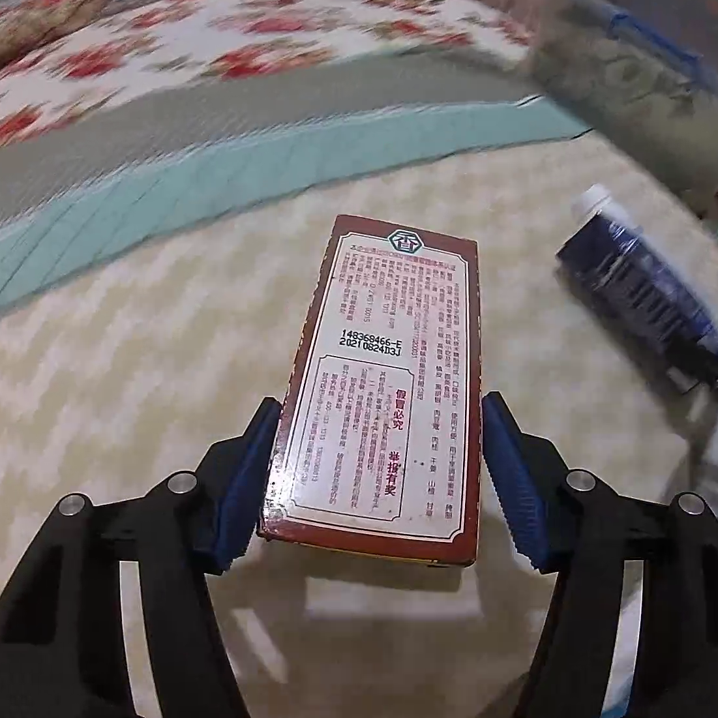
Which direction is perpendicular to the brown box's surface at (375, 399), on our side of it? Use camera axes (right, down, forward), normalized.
(0.12, -0.46, -0.88)
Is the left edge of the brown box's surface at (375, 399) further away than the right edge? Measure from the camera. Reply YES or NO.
NO
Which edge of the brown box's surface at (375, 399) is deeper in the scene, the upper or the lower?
Upper
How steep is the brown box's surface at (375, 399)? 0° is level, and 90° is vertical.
3 degrees
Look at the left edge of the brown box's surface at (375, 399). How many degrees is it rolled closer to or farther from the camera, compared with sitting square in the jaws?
9 degrees closer
